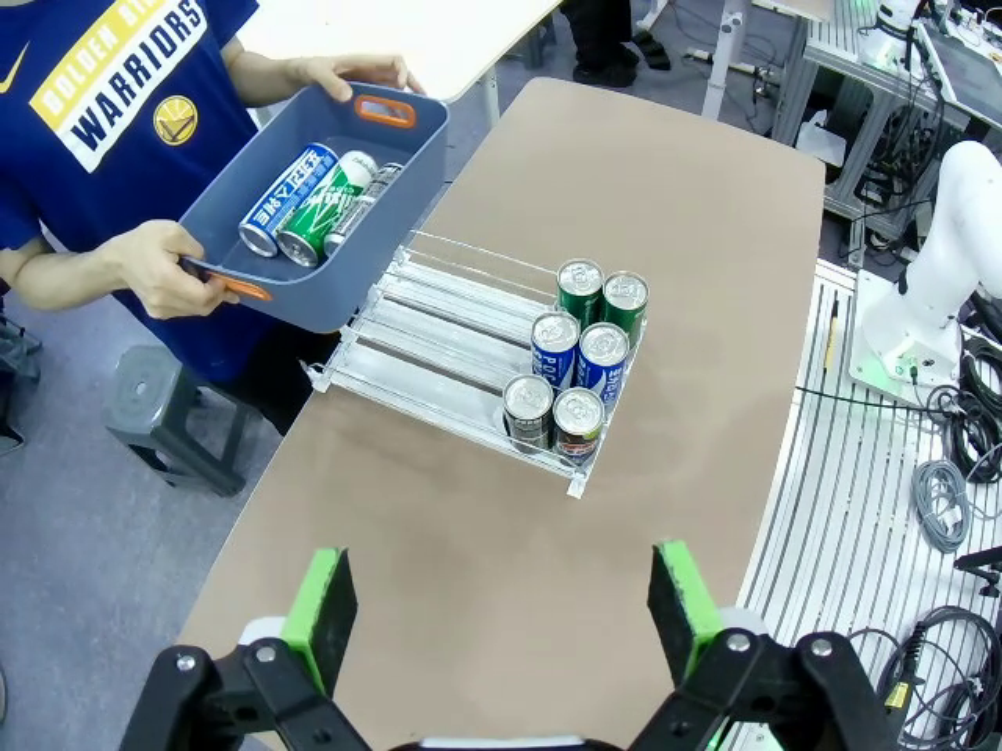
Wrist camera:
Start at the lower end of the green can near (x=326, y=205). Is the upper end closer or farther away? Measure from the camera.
farther away
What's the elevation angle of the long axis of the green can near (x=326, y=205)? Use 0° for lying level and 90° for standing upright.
5°
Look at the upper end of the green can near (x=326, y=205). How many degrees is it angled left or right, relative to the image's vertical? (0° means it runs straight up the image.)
38° right
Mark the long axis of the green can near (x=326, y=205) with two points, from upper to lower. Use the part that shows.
(x=366, y=154) and (x=287, y=256)
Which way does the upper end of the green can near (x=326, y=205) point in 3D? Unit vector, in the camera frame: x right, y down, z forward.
[0.46, -0.84, 0.30]
